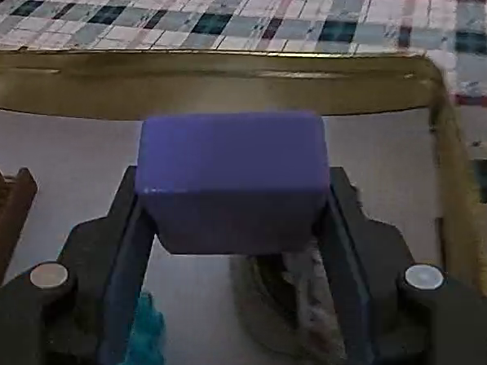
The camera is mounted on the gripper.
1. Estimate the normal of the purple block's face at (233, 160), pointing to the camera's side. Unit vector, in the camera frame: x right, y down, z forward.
x=-0.09, y=-0.41, z=-0.91
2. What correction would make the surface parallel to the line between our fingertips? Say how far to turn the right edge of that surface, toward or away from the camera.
turn it away from the camera by 6 deg
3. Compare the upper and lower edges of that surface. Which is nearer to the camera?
lower
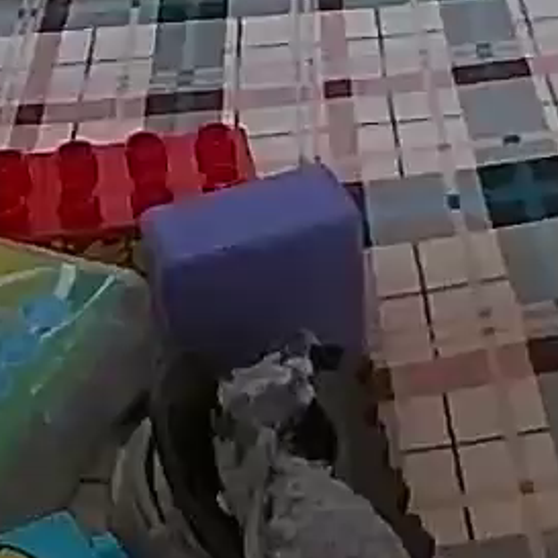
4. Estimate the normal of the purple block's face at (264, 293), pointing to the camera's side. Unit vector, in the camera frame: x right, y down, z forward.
x=0.19, y=0.58, z=-0.79
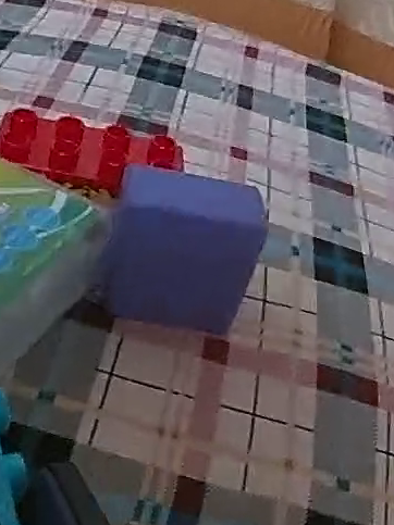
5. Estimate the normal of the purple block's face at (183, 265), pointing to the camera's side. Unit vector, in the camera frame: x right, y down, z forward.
x=0.05, y=0.60, z=-0.80
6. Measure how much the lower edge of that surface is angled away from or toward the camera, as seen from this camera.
away by 37 deg
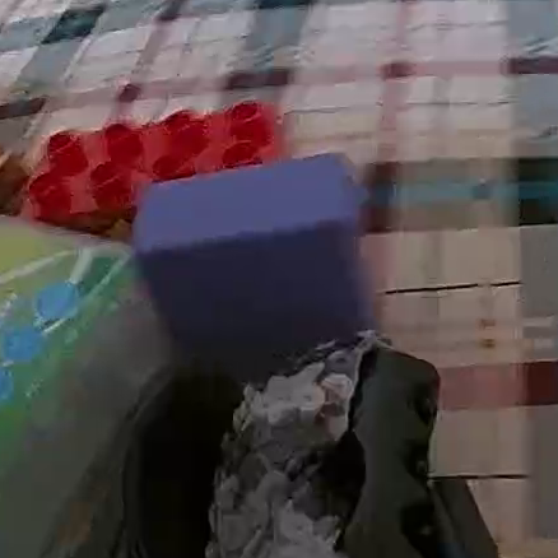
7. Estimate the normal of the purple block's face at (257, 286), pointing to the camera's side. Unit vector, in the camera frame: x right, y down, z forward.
x=-0.01, y=0.67, z=-0.74
